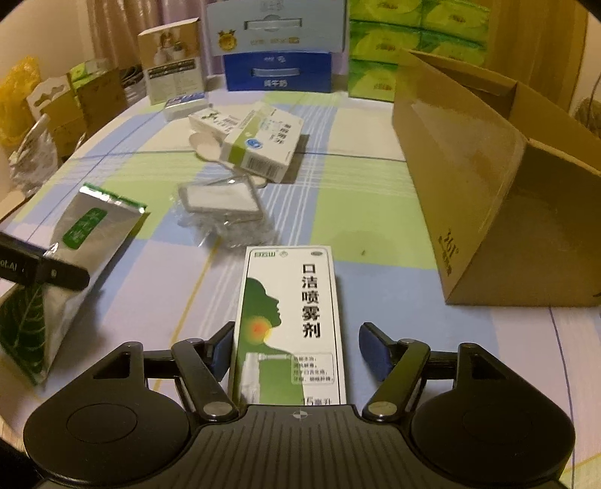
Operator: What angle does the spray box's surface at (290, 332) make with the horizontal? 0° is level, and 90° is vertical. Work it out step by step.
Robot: Normal (right, down, forward): x=-0.01, y=-0.70, z=-0.71
Up: x=-0.01, y=-0.69, z=-0.72
Result: 1 deg
